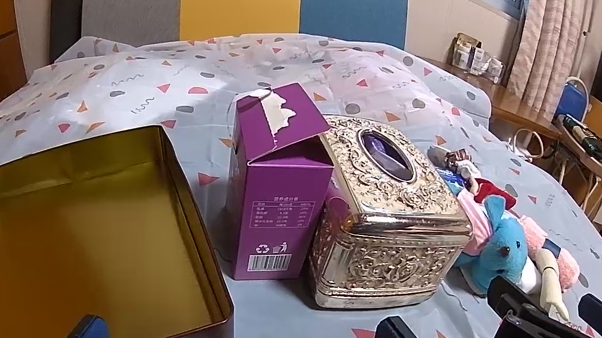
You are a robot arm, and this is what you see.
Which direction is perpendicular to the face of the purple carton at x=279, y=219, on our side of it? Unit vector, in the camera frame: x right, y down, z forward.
[0.26, 0.54, -0.80]
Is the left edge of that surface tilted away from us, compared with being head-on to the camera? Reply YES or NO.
NO
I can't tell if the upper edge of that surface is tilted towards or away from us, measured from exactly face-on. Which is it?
Towards
